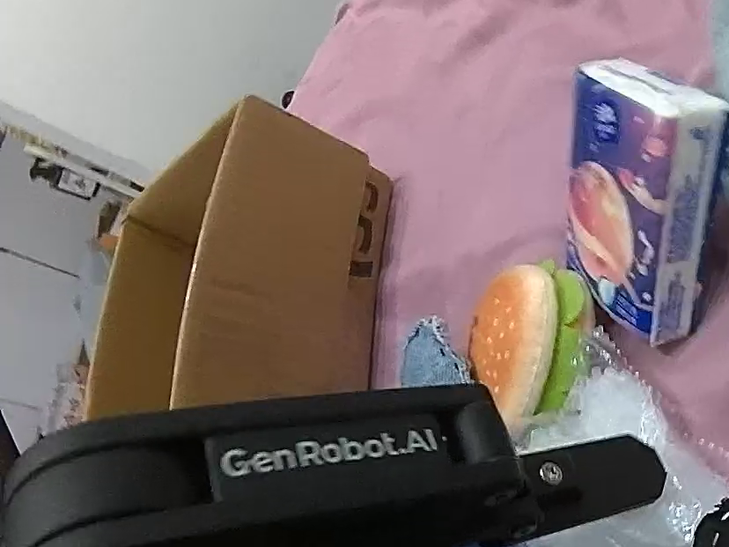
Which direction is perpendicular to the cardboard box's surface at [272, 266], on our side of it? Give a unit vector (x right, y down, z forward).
x=0.58, y=-0.27, z=-0.77
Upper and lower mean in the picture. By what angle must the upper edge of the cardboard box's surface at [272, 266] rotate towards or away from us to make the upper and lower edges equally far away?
Turn it 19° towards us.
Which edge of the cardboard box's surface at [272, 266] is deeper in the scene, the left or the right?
Right.
